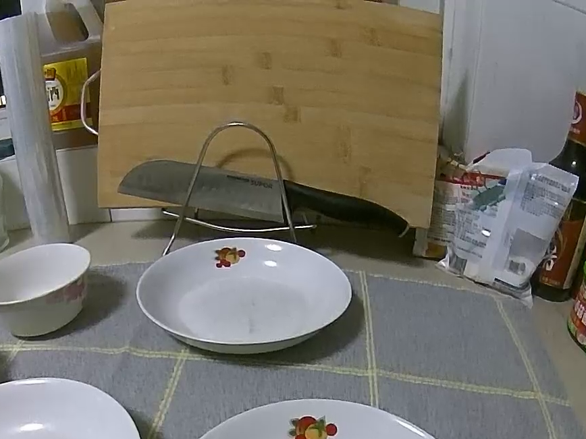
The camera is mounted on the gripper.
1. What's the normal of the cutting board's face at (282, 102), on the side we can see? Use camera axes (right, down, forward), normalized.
x=-0.02, y=0.06, z=-1.00
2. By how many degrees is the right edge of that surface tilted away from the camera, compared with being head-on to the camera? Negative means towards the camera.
-2
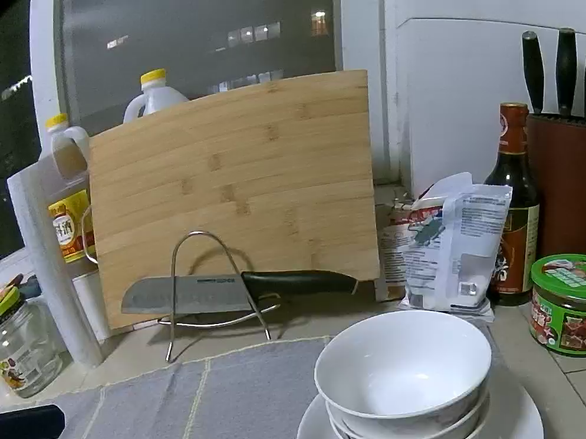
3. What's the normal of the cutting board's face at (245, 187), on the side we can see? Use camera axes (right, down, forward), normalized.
x=-0.13, y=-0.02, z=-0.99
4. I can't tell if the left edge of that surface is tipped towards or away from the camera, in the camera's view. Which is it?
away
